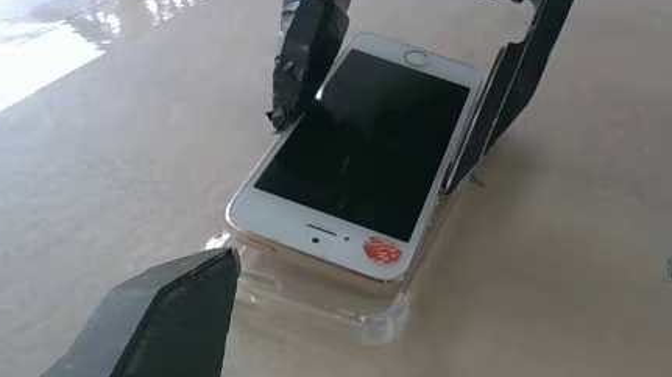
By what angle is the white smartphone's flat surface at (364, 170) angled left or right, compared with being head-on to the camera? 5° right
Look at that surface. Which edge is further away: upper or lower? upper
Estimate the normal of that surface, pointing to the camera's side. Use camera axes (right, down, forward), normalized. [0.03, -0.72, -0.69]
